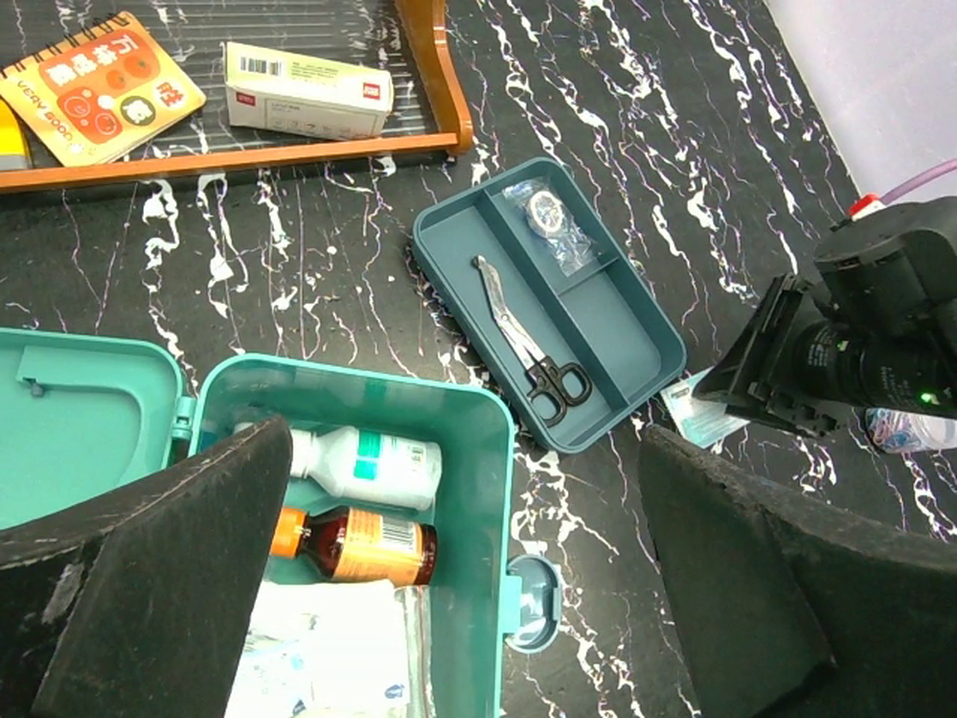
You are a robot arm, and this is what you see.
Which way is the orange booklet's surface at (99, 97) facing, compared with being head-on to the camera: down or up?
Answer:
Up.
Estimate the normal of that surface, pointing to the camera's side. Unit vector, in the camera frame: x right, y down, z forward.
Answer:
x=0.42, y=-0.18, z=-0.89
